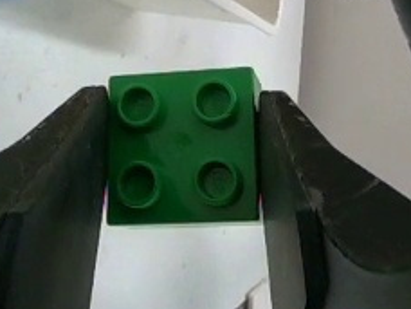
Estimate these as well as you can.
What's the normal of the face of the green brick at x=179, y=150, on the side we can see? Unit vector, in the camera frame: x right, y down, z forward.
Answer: [-0.17, -0.13, -0.98]
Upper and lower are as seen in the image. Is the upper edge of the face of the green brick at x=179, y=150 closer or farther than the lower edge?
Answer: farther
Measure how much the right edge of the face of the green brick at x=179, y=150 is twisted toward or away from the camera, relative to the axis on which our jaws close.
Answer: 8° toward
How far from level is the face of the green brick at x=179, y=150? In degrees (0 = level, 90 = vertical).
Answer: 79°
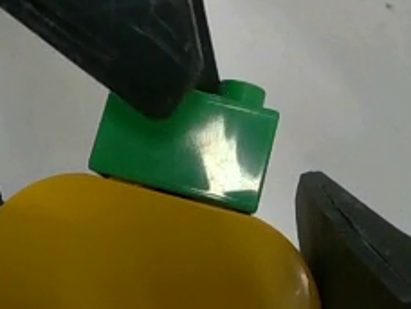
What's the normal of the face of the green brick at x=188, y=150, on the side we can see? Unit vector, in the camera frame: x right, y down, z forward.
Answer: [0.00, -0.15, -0.99]
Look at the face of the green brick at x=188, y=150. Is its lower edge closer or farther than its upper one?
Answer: closer
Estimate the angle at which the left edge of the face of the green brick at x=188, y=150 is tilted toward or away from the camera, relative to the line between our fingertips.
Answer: 2° away
